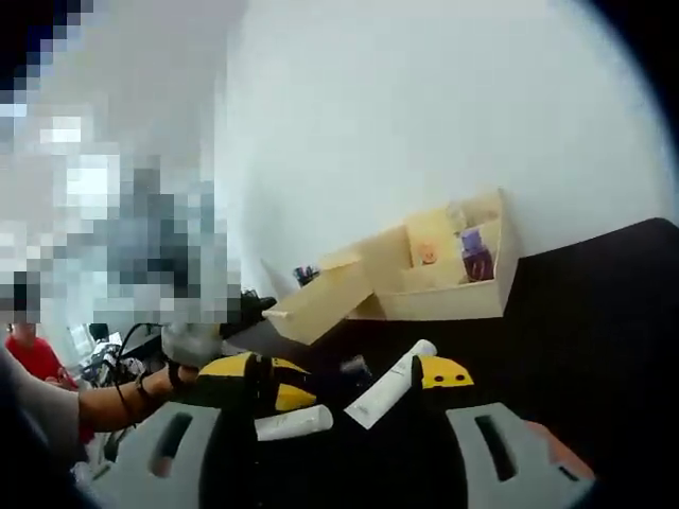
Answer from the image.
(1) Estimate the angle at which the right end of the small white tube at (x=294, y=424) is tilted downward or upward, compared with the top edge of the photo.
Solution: upward by 11 degrees
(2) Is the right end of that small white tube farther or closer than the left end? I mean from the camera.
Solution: closer
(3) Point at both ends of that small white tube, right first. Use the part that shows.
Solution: (x=332, y=415) and (x=256, y=430)
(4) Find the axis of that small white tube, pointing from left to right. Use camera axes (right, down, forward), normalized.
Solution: [0.88, -0.46, -0.09]
